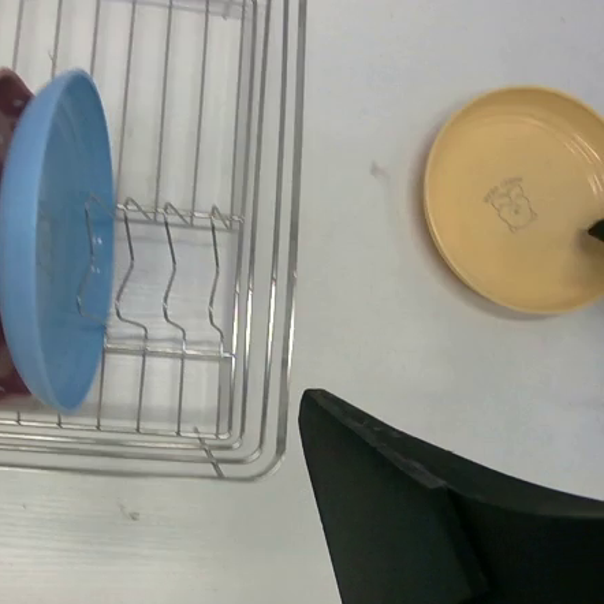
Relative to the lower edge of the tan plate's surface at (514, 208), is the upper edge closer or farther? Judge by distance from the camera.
farther

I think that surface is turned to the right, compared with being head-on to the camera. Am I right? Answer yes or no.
yes

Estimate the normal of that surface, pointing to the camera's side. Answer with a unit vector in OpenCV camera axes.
x=0.33, y=-0.15, z=-0.93

